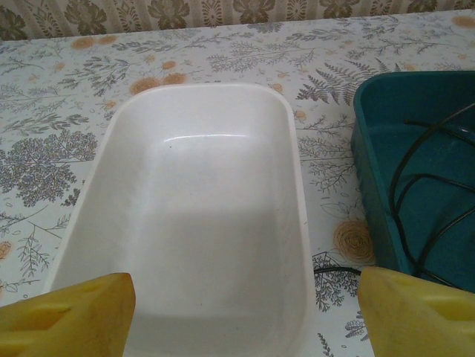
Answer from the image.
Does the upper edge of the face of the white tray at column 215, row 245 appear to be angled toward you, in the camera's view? No
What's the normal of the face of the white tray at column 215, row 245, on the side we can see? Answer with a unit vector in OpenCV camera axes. x=-0.07, y=-0.58, z=-0.82
